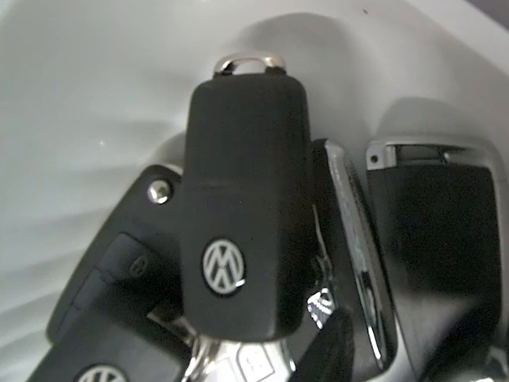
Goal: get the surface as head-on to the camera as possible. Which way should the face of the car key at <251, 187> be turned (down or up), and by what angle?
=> Turn it 6° up.
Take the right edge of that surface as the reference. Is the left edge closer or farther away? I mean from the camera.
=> Farther away.
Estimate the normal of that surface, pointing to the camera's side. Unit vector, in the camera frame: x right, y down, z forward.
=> x=-0.36, y=0.11, z=-0.93
